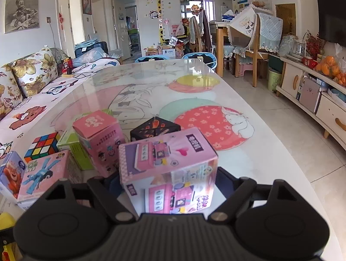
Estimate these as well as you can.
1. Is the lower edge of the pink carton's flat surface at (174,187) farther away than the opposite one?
yes
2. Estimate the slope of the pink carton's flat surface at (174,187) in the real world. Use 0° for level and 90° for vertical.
85 deg
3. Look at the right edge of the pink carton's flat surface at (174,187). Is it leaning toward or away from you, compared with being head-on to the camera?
away from me
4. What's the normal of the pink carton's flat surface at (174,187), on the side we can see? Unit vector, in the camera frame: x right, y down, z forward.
x=0.29, y=0.44, z=-0.85
